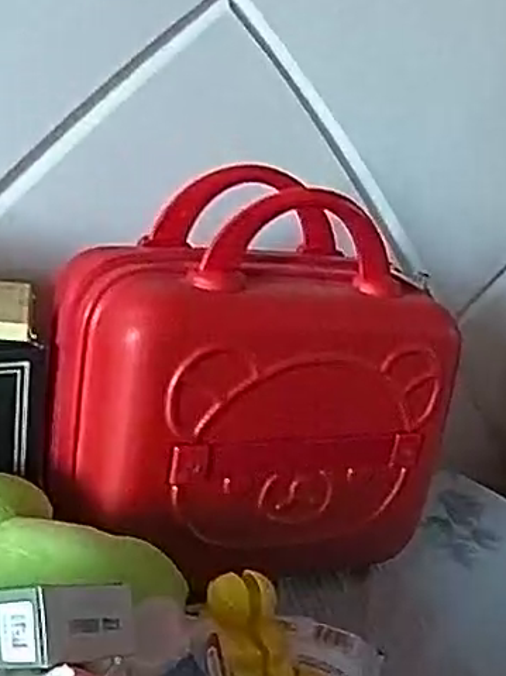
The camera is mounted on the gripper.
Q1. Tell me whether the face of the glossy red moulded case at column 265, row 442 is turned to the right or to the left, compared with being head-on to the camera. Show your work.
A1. Normal (right, down, forward): [0.49, 0.32, -0.81]
Result: Right

